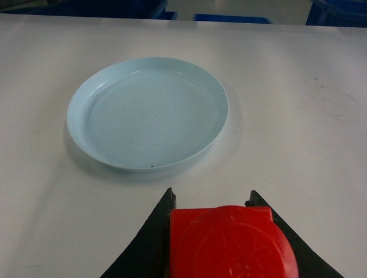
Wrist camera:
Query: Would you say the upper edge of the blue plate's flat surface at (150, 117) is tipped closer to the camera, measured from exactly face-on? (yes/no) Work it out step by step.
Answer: Normal (right, down, forward): [0.00, -0.61, -0.79]
Result: No
